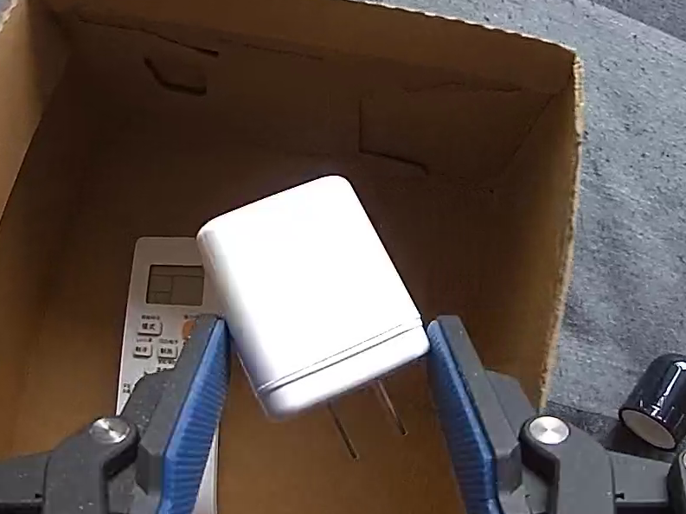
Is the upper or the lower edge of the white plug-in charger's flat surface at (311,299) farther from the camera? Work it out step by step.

Normal (right, down, forward): x=0.12, y=-0.30, z=-0.95
Result: the upper edge

